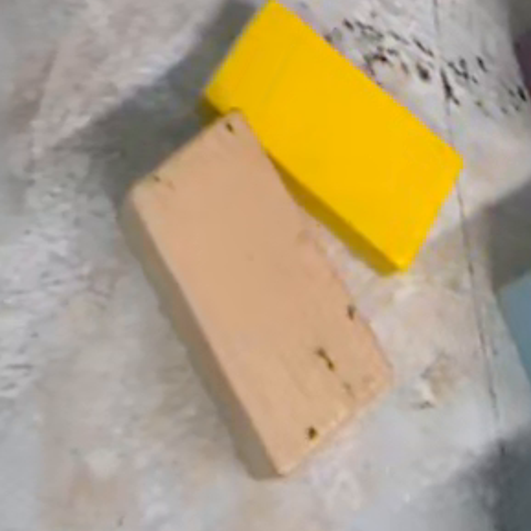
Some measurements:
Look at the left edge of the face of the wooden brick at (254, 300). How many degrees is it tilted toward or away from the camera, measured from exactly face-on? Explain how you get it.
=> Normal (right, down, forward): [0.13, -0.11, -0.98]
Result: Toward by 7 deg.
